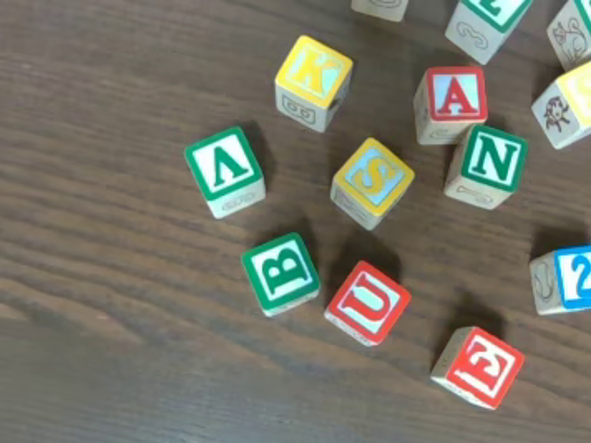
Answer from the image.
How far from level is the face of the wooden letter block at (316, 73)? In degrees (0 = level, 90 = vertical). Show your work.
Normal (right, down, forward): [-0.02, -0.22, -0.98]
Up: [0.00, -0.26, -0.97]
Result: 3 degrees

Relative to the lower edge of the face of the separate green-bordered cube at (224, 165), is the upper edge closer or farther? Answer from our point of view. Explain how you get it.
Normal (right, down, forward): [-0.01, -0.25, -0.97]
Result: Farther

